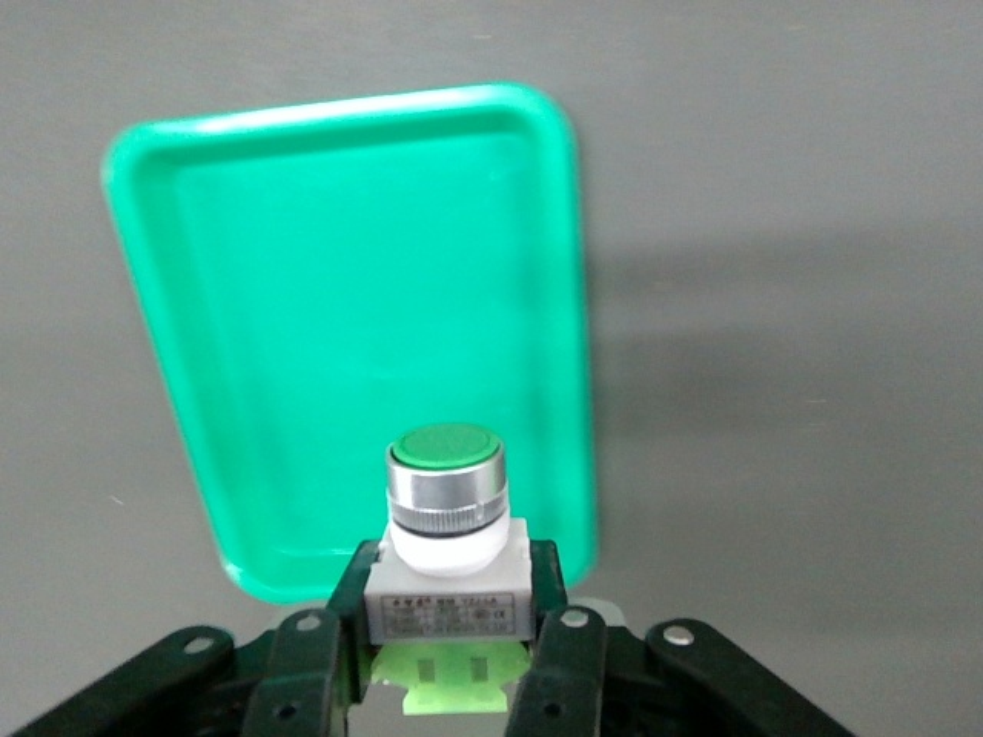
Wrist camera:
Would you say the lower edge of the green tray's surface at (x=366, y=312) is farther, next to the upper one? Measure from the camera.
Yep.
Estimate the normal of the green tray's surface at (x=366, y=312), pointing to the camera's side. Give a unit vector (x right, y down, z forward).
(-0.06, 0.36, -0.93)
